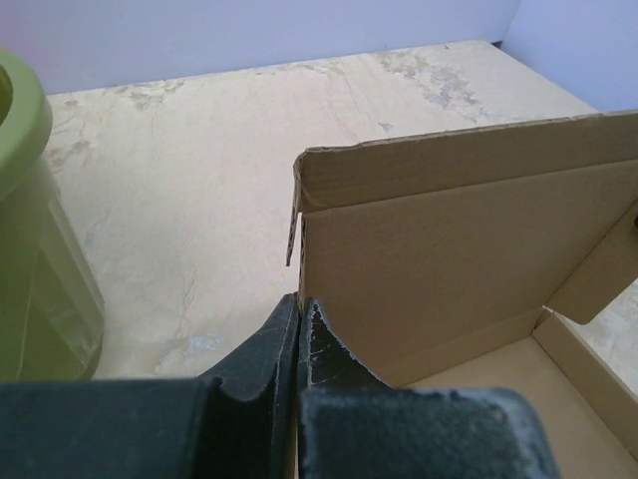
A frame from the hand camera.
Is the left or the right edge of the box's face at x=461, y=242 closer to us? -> the left edge
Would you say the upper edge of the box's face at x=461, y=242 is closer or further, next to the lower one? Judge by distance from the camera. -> closer
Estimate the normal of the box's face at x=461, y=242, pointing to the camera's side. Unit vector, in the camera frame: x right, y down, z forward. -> (0.34, 0.66, -0.67)
